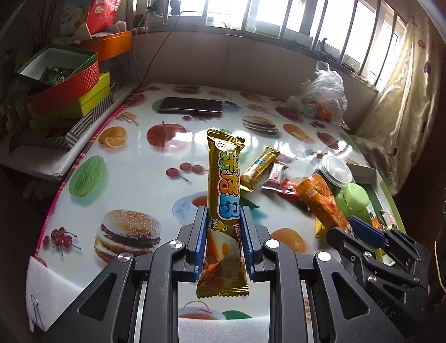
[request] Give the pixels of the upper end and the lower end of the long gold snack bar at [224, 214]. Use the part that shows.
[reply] [224, 129] and [223, 298]
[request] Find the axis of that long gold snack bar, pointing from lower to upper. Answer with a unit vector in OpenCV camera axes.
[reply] [0.01, -0.87, 0.49]
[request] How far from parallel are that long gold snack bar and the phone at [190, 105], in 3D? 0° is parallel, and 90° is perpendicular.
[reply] 89°
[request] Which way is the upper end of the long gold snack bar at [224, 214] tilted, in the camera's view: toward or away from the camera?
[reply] Away from the camera
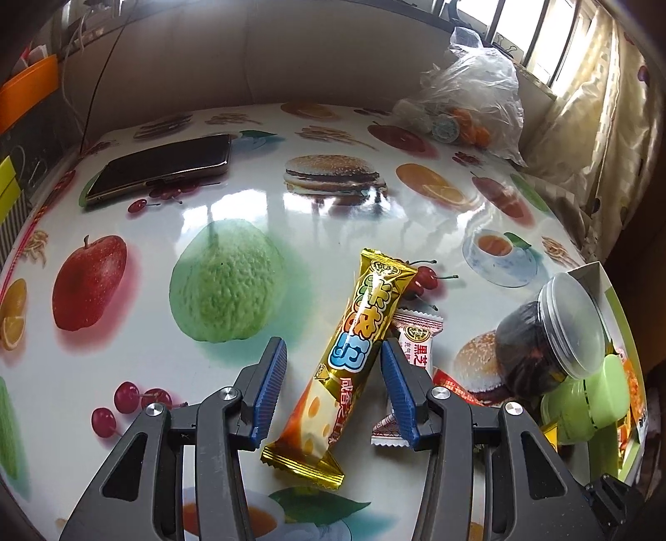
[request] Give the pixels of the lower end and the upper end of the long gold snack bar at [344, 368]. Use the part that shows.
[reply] [289, 474] and [392, 257]
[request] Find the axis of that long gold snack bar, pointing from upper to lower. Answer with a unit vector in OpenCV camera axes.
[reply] [-0.42, 0.73, -0.55]
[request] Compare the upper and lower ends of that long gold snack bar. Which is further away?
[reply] The upper end
